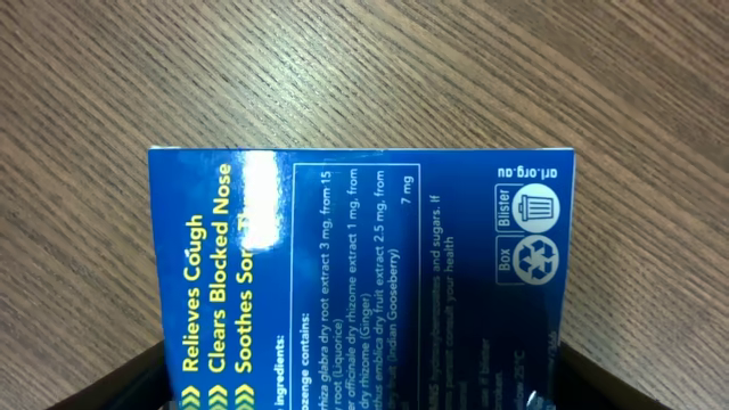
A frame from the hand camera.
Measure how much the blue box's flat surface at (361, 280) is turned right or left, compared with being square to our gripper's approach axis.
0 degrees.

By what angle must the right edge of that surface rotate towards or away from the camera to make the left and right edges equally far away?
0 degrees.

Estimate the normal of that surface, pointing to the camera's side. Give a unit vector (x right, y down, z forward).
[0.00, 0.00, -1.00]

